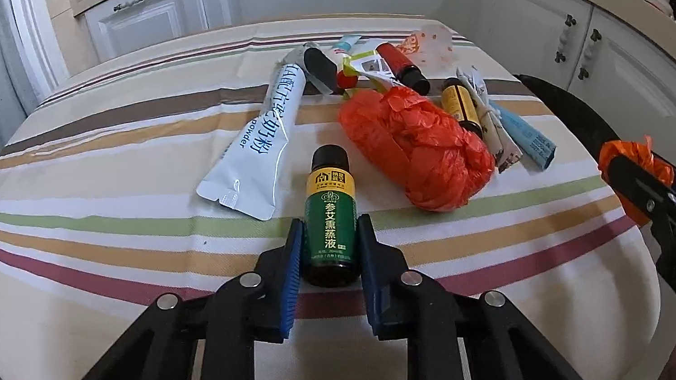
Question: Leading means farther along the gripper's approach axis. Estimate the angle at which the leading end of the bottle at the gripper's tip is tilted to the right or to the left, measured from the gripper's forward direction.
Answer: 0°

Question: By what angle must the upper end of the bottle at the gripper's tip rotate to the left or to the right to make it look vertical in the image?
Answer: 0°

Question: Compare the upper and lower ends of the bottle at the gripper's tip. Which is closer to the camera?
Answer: The lower end

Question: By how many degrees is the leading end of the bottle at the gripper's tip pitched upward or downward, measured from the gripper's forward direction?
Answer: 30° upward

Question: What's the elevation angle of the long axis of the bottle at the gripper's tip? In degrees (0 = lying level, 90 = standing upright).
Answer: 2°

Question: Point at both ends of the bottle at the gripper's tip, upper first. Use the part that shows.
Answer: <329, 144> and <330, 287>

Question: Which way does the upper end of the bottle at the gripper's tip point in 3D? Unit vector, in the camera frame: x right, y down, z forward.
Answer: x=-0.02, y=-0.79, z=0.61

